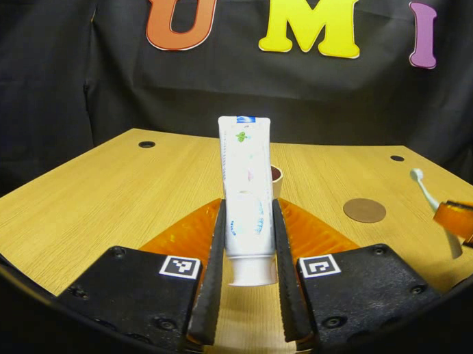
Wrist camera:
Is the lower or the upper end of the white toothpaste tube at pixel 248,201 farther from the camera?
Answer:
the upper end
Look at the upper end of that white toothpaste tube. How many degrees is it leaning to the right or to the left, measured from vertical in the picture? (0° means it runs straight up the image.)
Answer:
to the left by 3 deg
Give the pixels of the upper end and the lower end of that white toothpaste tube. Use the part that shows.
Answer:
244,115 and 253,286
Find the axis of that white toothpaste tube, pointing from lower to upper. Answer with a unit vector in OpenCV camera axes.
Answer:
x=-0.02, y=-0.96, z=0.27
